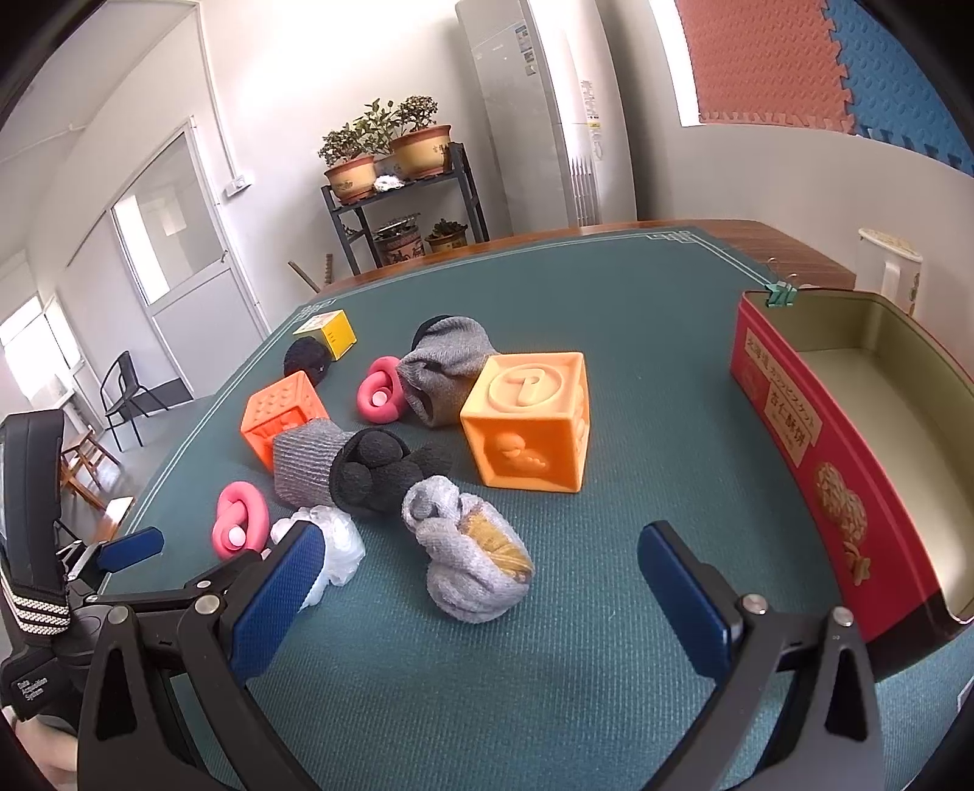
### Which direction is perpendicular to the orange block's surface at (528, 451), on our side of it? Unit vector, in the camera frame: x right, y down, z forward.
x=-0.29, y=0.58, z=-0.76

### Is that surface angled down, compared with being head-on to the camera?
yep

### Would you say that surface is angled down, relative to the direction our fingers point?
yep

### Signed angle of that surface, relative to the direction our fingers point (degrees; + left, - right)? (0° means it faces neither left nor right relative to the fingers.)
20

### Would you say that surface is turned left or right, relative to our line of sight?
left

